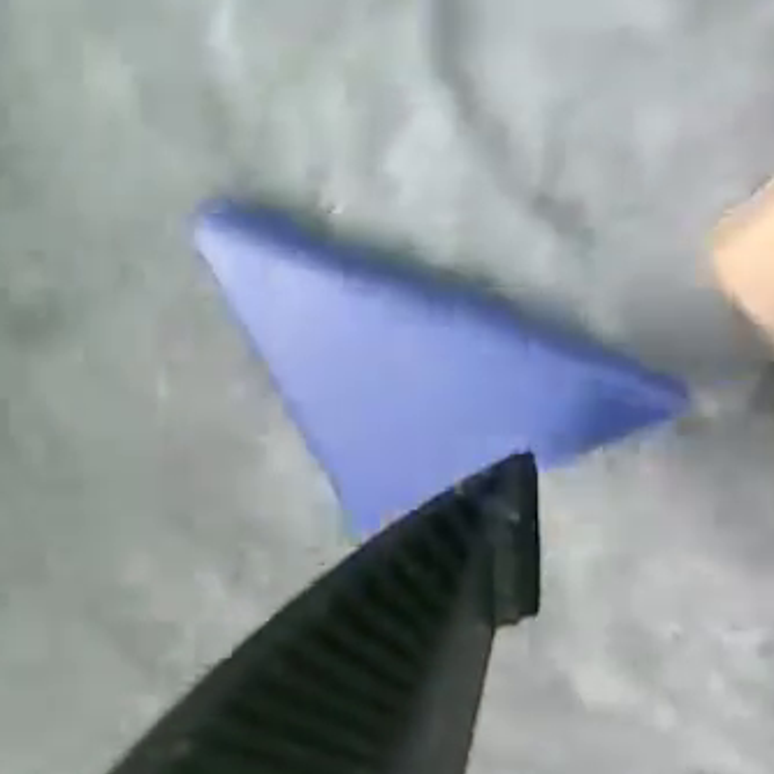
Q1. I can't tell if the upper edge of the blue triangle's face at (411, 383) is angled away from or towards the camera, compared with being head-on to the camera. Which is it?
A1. towards

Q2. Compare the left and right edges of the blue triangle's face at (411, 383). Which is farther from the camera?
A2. left

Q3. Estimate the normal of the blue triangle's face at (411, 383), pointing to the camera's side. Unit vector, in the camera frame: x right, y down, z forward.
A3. x=-0.17, y=0.45, z=-0.88

